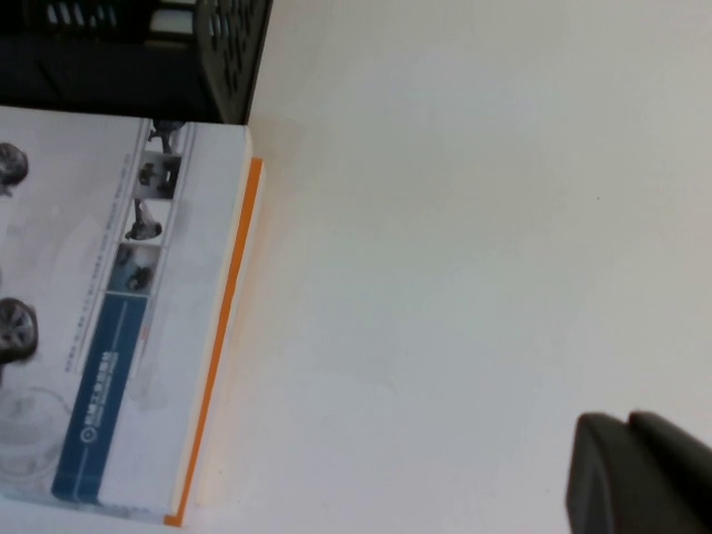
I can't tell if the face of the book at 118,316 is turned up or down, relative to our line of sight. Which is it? Up.
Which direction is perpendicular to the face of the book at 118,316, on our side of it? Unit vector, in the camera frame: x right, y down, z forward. (0.01, -0.37, -0.93)
